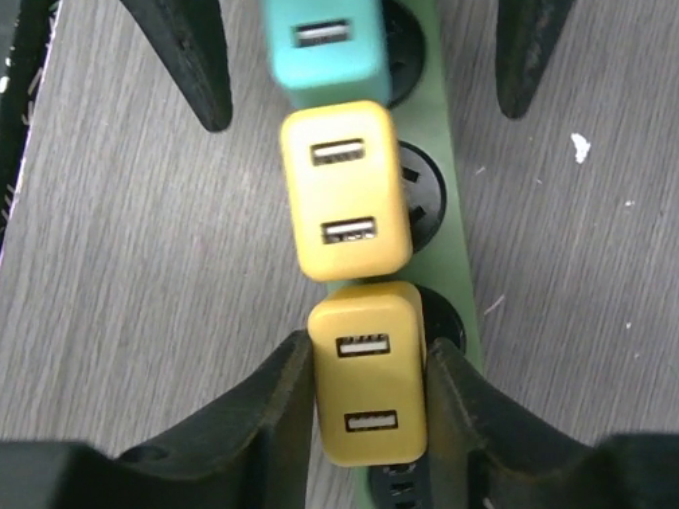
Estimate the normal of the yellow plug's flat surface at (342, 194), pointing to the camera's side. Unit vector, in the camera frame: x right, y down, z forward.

(-0.08, 0.02, -1.00)

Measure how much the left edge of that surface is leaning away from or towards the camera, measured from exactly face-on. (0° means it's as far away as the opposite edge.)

4 deg away

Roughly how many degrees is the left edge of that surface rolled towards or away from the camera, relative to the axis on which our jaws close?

1 deg away

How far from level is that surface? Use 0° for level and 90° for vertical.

2 deg

